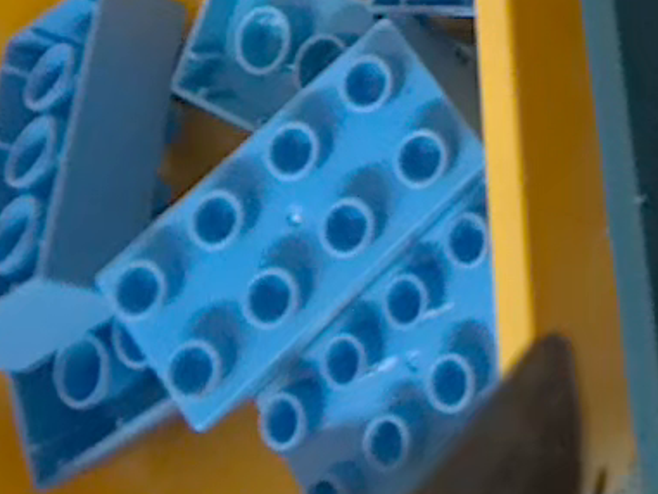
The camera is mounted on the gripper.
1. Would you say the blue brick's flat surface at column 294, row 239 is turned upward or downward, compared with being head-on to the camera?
Down.
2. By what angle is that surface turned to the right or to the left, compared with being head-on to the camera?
Left by 25 deg.
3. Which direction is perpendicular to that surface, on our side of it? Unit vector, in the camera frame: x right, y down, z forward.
(-0.41, 0.14, -0.90)
